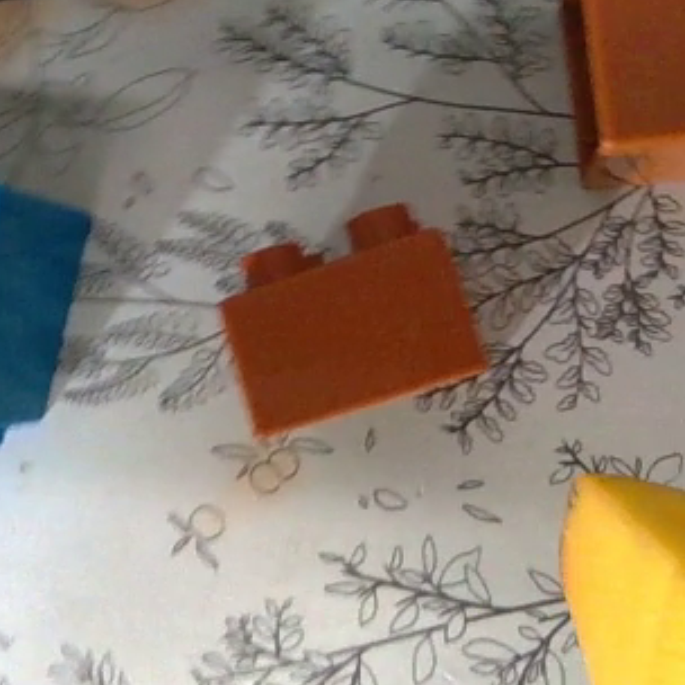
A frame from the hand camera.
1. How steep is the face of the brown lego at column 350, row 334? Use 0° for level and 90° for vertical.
2 degrees.
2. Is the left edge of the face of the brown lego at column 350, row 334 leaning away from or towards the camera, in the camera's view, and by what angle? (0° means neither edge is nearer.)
10 degrees away.
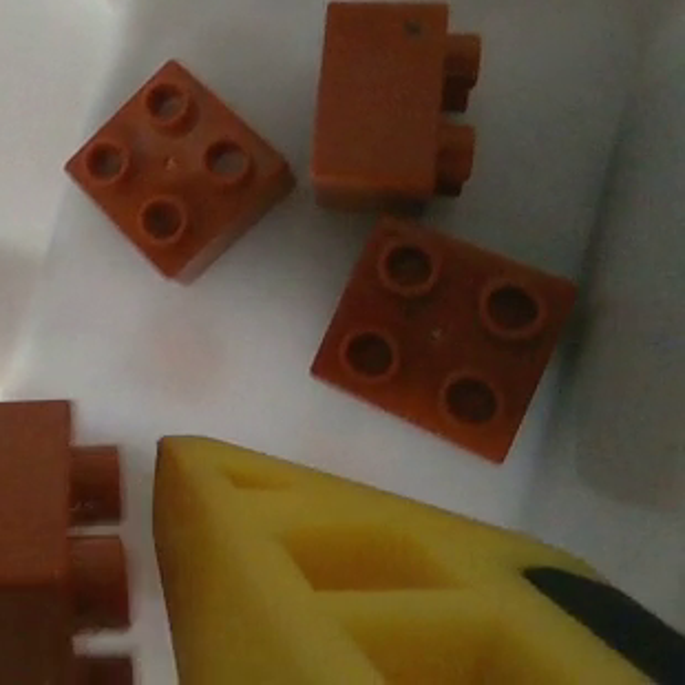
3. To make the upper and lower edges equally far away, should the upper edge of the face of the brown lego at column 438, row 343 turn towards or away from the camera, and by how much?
0 degrees.
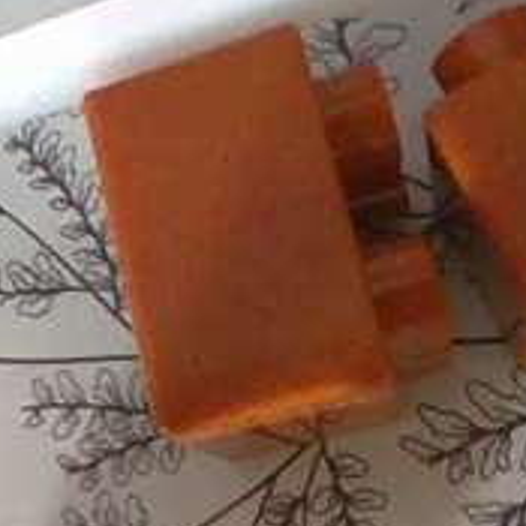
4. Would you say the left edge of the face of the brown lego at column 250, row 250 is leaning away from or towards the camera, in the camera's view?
Away.
